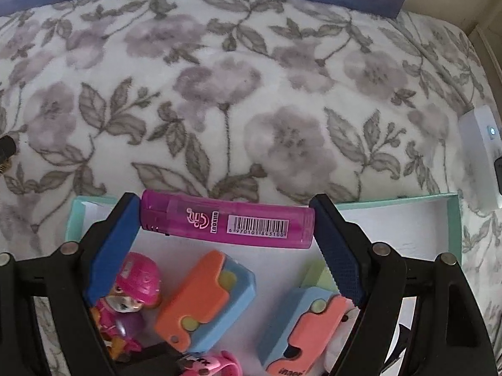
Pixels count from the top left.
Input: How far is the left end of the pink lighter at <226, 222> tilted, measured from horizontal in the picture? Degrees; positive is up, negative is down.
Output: 7
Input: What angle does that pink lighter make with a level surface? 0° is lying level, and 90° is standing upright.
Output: 9°
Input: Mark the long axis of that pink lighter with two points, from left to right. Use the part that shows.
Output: <139, 208> and <313, 229>
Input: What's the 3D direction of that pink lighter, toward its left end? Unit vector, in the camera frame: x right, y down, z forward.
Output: (-0.99, -0.09, 0.06)
